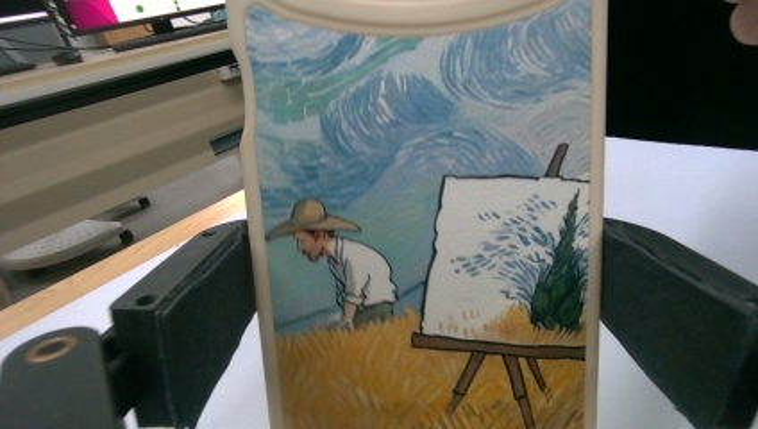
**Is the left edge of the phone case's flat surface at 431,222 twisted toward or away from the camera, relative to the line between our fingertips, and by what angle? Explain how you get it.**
Normal (right, down, forward): (-0.02, 0.04, -1.00)
Line between the fingertips: (1.00, 0.00, 0.00)
Result: 1° away from the camera

